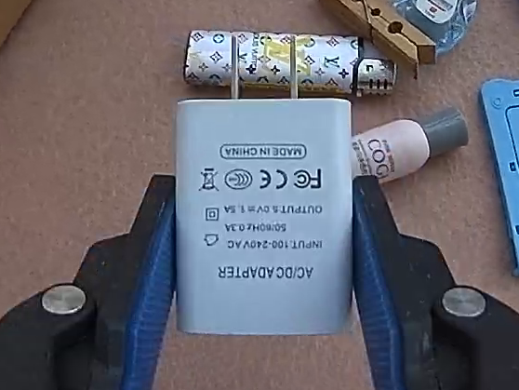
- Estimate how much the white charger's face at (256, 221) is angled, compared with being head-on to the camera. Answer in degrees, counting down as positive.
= 0
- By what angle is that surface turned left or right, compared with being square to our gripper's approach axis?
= 1° right
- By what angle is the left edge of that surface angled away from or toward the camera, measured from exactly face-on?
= 0°
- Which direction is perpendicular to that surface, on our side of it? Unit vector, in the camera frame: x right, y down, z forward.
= [0.01, -0.05, -1.00]
